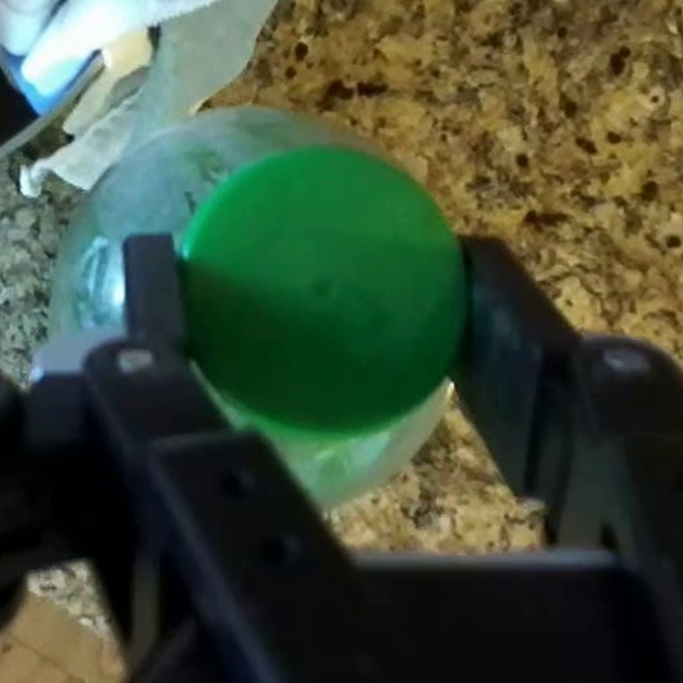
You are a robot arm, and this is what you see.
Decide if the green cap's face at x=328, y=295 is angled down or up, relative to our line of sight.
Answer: Up.
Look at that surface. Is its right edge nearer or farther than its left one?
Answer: Farther.
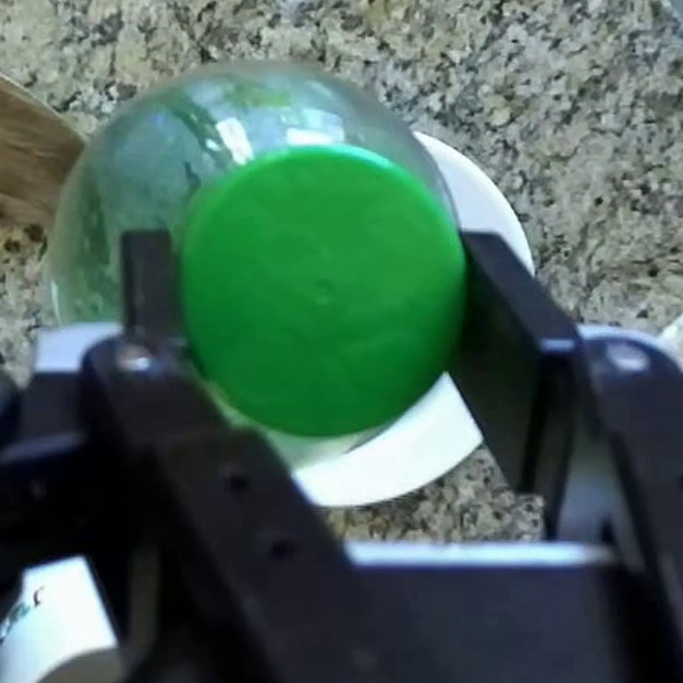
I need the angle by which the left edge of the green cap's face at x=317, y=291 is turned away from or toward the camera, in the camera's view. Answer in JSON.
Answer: {"direction": "toward", "degrees": 13}
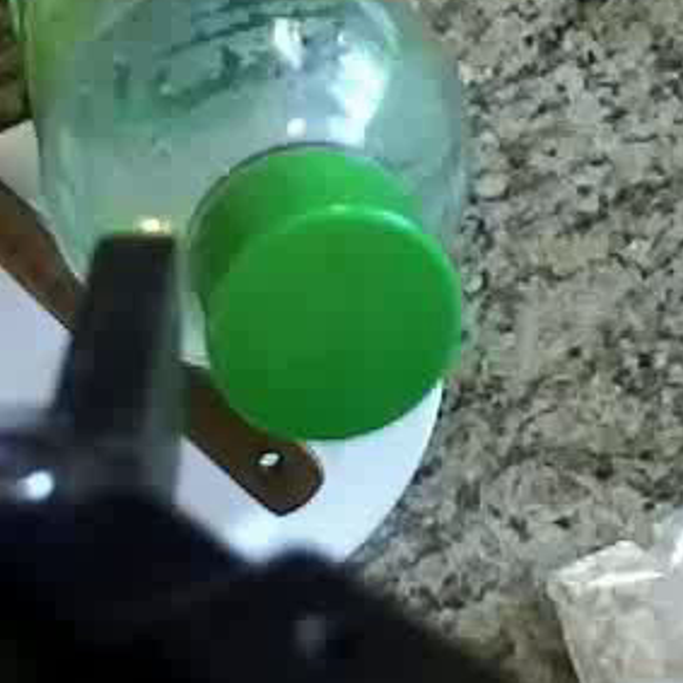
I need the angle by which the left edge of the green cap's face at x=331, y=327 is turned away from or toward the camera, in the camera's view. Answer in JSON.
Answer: {"direction": "toward", "degrees": 11}
